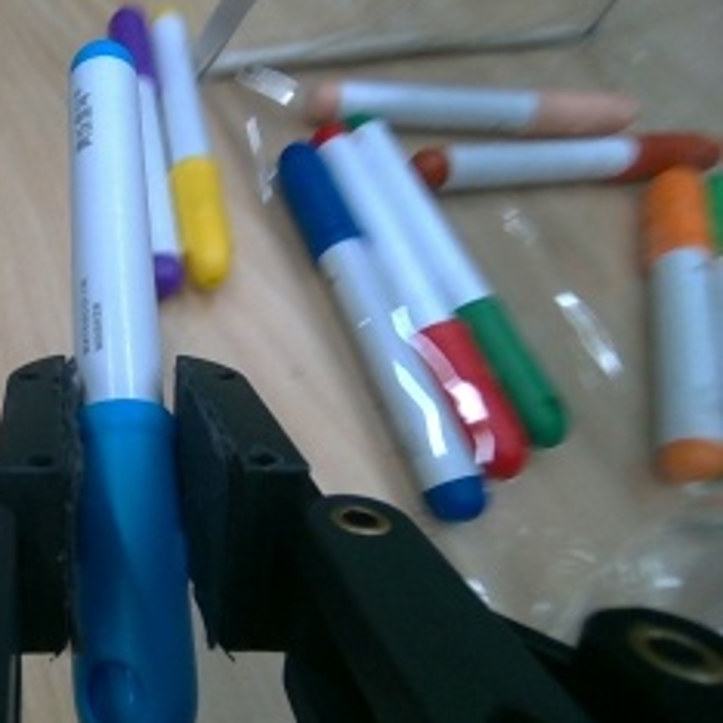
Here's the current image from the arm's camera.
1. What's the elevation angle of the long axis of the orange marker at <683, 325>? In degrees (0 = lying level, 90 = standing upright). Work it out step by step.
Ends: upper <671, 169>; lower <696, 481>
Axis, lower to upper (right, down, forward): [0.16, -0.79, 0.60]
Up: [0.44, -0.49, -0.75]
Result: 1°
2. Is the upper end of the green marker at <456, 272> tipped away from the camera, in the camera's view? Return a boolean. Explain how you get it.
Ends: upper <358, 116>; lower <562, 441>
Axis, lower to upper (right, down, forward): [-0.41, -0.86, 0.30]
Result: true
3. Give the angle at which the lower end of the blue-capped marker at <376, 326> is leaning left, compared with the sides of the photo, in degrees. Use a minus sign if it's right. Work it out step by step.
Ends: lower <470, 518>; upper <287, 147>
Result: -26
